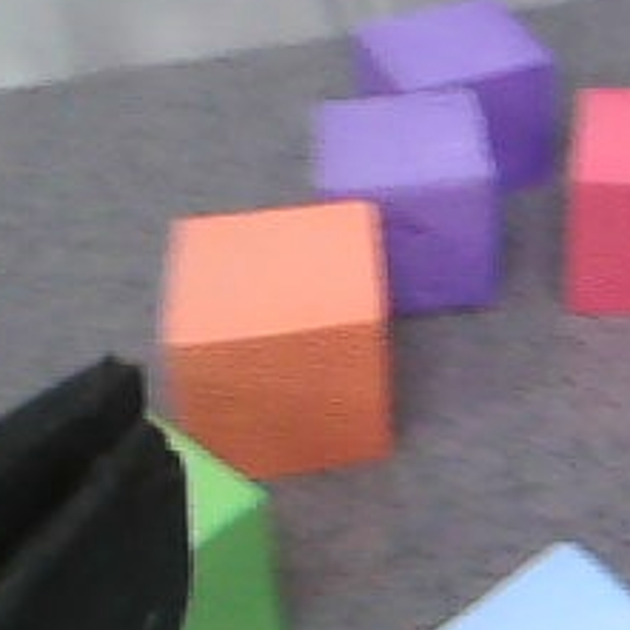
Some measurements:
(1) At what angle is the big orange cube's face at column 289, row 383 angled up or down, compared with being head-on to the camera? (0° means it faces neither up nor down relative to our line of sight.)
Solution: 44° down
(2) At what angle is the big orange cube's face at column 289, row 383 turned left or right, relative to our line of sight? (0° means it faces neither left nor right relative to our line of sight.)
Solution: 8° right
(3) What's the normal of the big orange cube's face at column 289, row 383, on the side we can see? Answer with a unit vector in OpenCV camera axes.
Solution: x=0.11, y=0.66, z=-0.75
